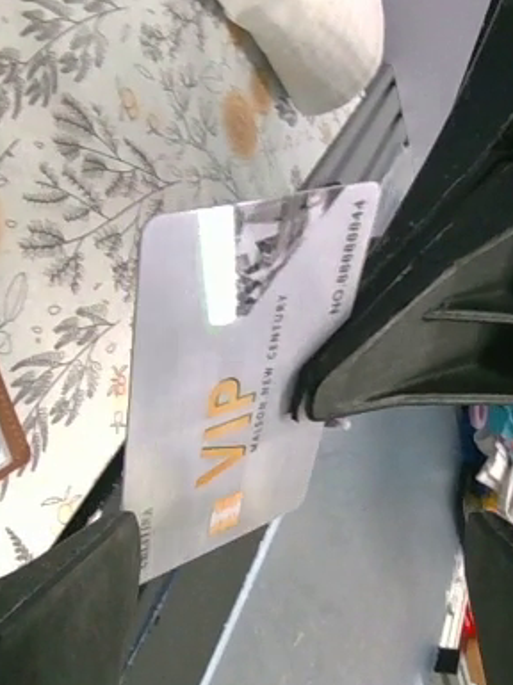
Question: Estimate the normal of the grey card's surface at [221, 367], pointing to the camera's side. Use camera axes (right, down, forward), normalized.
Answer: x=0.65, y=0.48, z=-0.59

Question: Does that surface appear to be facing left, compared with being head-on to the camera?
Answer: no

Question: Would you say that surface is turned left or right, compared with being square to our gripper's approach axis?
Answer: right

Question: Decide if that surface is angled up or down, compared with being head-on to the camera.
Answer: down

